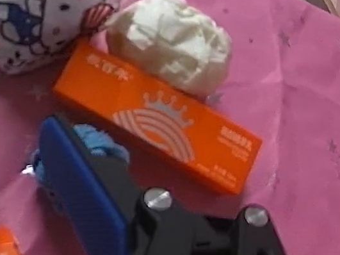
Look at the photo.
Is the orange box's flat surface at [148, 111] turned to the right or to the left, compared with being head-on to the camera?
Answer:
right
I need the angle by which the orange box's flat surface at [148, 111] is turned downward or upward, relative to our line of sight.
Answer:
14° up
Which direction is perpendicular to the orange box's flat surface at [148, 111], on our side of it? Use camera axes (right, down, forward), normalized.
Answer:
(0.25, -0.19, -0.95)
